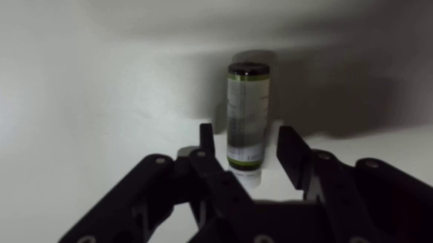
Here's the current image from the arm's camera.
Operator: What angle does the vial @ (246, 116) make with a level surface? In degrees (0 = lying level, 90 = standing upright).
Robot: 1°
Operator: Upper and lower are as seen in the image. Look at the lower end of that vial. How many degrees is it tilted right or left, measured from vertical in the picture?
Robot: Left by 2°
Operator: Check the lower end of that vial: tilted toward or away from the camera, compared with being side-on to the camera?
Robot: Away
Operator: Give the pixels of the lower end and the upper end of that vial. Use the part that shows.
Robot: (244, 171) and (249, 62)
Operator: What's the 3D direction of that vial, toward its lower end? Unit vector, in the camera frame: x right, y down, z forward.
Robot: (0.00, 0.92, 0.38)
